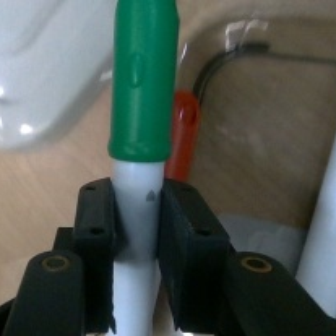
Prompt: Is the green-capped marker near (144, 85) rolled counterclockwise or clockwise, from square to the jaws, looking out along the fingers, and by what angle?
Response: CW by 2°

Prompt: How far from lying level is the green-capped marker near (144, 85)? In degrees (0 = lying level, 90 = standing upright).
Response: 5°

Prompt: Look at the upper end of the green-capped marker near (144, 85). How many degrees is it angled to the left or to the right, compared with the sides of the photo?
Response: Right by 4°

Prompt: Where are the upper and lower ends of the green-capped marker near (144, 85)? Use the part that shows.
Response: (149, 0) and (139, 161)

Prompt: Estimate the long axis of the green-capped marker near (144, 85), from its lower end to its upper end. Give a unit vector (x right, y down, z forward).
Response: (0.07, -0.99, -0.11)

